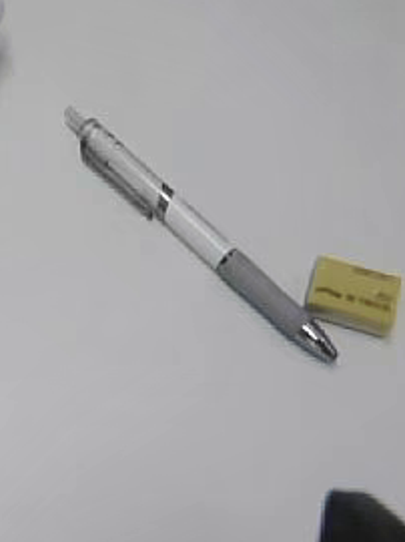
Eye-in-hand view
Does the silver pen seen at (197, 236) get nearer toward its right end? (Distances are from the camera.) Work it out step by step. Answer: Ends: right (335, 359); left (63, 115)
Axis, left to right (right, down, forward): x=0.71, y=0.65, z=-0.26
Result: Yes
